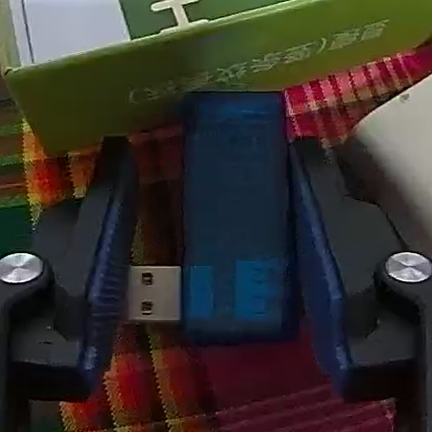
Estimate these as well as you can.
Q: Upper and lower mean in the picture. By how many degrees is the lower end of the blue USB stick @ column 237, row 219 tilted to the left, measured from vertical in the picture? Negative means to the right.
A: 1
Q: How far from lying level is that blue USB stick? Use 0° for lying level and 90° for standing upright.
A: 2°.
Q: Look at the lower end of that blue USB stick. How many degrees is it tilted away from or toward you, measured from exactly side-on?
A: 15° toward me.
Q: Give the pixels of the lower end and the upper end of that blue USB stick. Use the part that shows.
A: column 233, row 346 and column 239, row 92
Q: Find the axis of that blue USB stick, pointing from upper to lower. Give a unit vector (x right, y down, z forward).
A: [-0.04, 0.97, -0.26]
